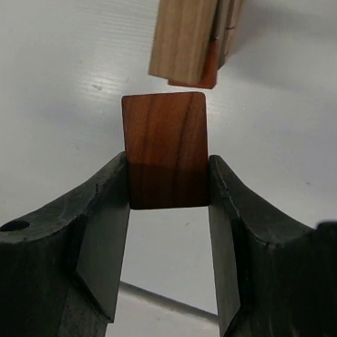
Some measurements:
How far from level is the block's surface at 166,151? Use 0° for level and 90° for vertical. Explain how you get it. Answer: Normal (right, down, forward): x=-0.07, y=0.30, z=-0.95
Up: x=-0.30, y=0.40, z=-0.86
Result: 15 deg
